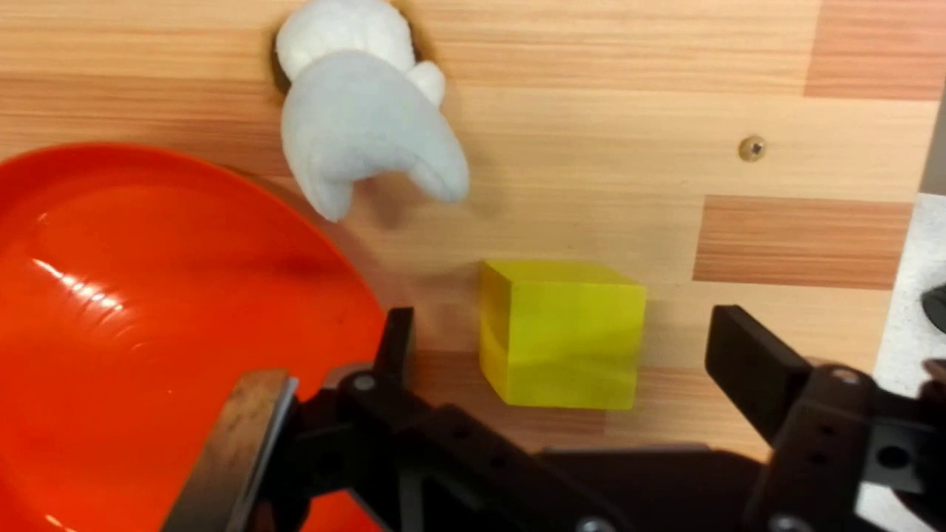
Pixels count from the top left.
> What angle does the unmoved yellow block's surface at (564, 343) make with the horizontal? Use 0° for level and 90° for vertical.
4 degrees
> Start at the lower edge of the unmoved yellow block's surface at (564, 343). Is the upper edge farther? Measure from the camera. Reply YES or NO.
NO
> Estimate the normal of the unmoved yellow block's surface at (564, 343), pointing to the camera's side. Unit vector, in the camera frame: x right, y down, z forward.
(-0.02, 0.18, -0.98)
